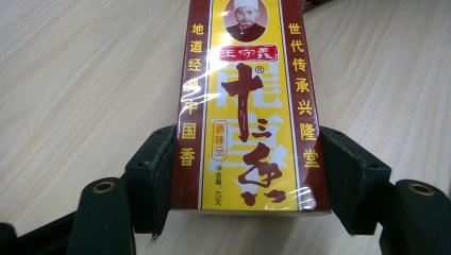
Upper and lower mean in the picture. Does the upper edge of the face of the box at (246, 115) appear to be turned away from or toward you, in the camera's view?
Away from me
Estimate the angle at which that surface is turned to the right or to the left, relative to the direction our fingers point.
To the left by 2°
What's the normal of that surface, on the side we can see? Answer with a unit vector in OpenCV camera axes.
[-0.03, -0.34, -0.94]
